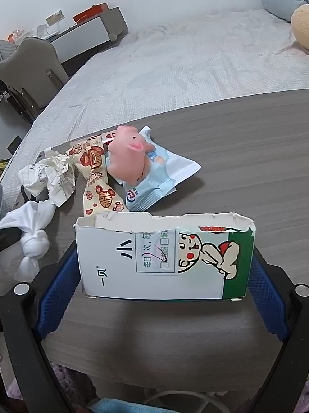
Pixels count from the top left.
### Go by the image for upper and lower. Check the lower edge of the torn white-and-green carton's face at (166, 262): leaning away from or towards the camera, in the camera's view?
Away from the camera

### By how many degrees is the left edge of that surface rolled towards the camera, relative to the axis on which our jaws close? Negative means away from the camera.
-3

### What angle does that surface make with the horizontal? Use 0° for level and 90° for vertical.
44°

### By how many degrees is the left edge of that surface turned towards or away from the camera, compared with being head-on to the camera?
Away from the camera by 2°

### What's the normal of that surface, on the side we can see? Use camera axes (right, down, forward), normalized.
x=-0.09, y=0.12, z=-0.99

